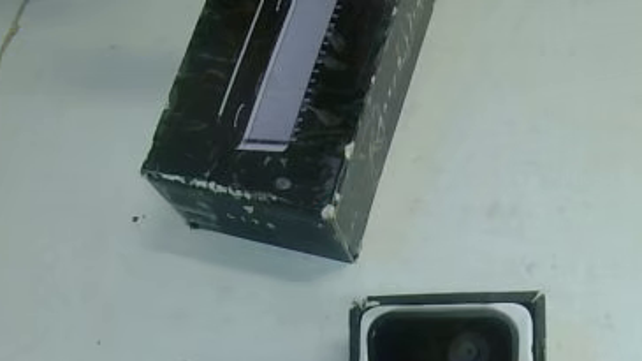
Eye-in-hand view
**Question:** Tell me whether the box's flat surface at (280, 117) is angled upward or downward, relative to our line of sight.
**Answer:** Up.

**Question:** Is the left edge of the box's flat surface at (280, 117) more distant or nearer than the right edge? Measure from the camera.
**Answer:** More distant.

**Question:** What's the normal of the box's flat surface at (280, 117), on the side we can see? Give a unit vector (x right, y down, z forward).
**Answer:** (-0.26, -0.53, -0.81)

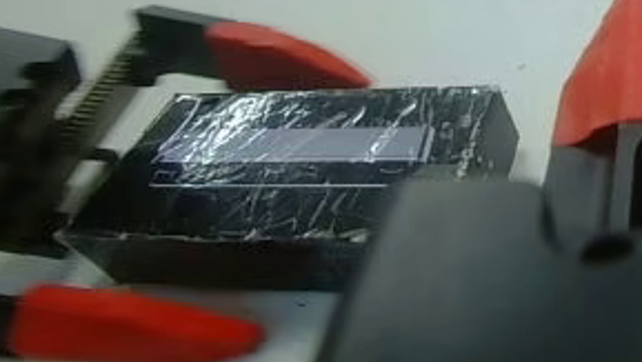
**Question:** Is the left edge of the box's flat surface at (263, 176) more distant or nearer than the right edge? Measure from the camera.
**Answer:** More distant.

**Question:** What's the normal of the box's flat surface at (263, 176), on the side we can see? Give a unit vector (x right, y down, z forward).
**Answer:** (-0.45, -0.57, -0.69)

